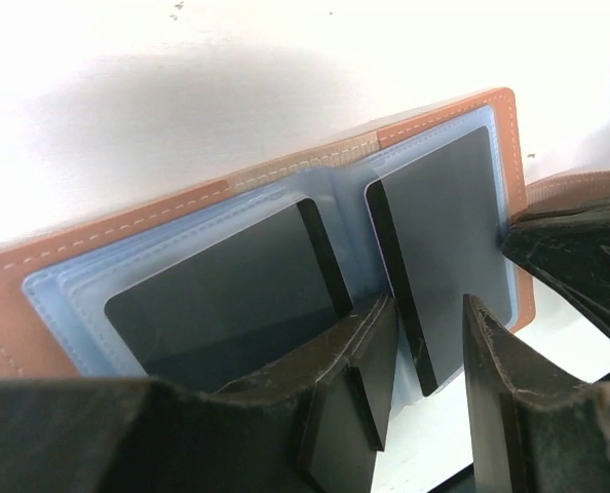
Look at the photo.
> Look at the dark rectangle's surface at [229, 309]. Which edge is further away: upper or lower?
Lower
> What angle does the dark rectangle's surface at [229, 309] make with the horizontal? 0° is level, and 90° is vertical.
5°
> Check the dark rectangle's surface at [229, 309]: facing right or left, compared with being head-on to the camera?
Right
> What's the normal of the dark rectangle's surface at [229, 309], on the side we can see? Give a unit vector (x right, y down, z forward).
x=0.34, y=0.18, z=-0.92
